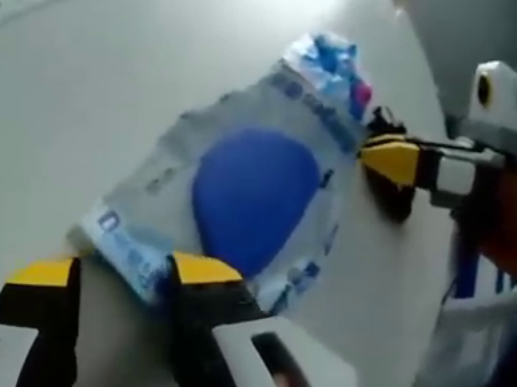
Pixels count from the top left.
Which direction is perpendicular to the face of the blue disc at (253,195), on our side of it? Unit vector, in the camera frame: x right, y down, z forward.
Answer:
x=0.55, y=-0.32, z=-0.77
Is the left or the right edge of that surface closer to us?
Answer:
the left edge
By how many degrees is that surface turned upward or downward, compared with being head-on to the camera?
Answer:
upward by 22°
